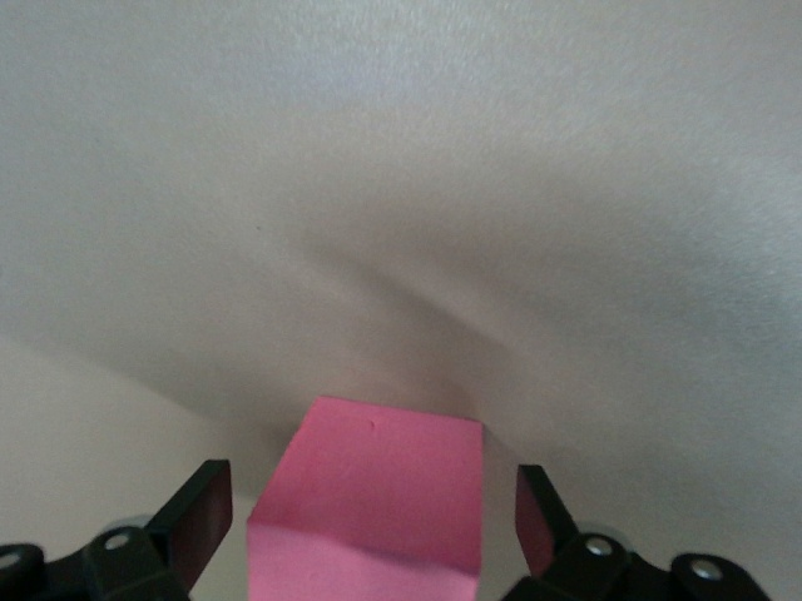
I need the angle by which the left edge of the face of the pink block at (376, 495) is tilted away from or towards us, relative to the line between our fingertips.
6 degrees towards us

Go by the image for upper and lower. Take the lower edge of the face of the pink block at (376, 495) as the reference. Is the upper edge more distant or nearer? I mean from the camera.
more distant

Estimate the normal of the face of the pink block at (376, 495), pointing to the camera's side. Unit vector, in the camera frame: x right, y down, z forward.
[0.09, -0.92, -0.38]

